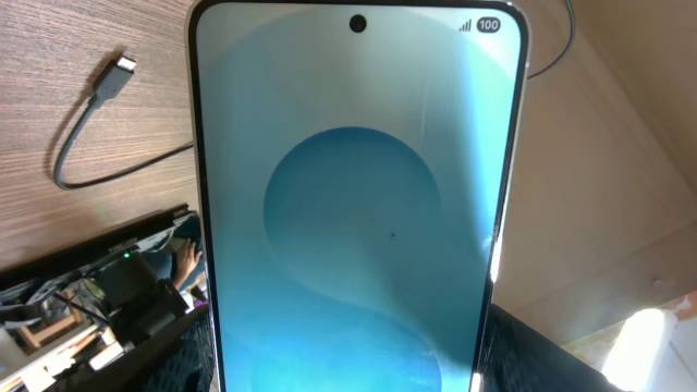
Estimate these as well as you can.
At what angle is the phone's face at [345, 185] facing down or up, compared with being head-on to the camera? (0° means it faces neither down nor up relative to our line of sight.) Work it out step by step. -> Normal (right, down, forward): [-0.04, 0.28, -0.96]
Result: Down by 15 deg.
